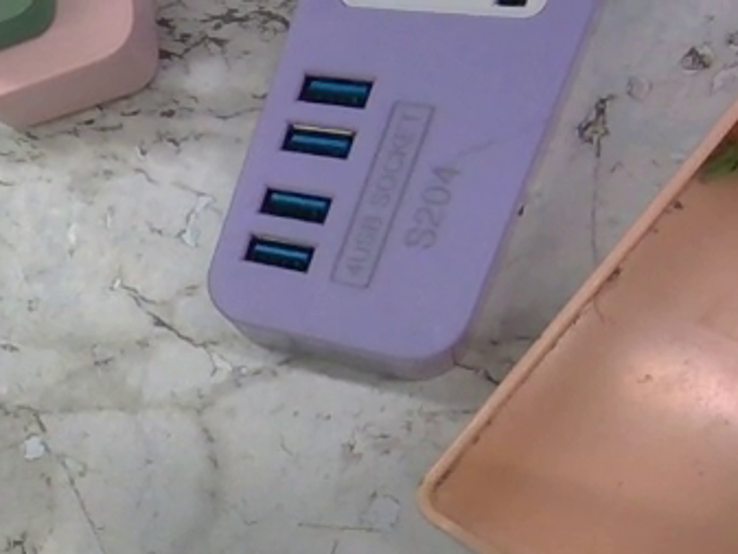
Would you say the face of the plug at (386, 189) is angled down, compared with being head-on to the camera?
No
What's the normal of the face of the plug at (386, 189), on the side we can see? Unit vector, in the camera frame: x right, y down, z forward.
[-0.10, -0.19, -0.98]
